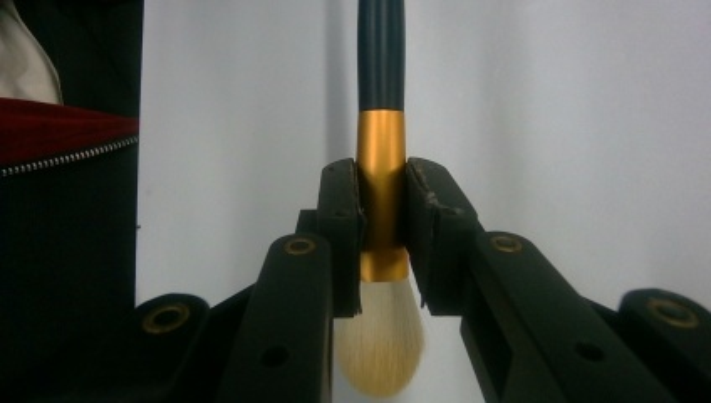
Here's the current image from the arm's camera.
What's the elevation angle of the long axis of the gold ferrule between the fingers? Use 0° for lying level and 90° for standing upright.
20 degrees

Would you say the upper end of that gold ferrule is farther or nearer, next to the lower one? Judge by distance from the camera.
nearer

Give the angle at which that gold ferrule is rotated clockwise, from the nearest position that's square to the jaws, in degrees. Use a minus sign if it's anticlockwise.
-3

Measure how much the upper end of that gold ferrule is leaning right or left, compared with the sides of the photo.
1 degree left

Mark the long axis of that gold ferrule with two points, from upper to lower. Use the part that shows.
[381, 109] and [385, 281]

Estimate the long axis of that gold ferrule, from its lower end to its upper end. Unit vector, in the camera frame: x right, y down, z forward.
x=-0.04, y=-0.98, z=-0.19

